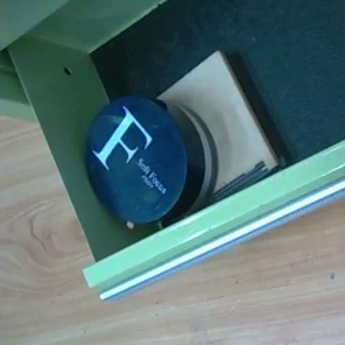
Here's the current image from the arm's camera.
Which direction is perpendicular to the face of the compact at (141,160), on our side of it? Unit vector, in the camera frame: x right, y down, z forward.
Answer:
x=-0.61, y=-0.01, z=-0.79
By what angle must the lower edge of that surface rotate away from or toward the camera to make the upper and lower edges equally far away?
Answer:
Turn it away from the camera by 2°.
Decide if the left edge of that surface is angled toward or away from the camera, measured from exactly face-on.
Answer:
Away.
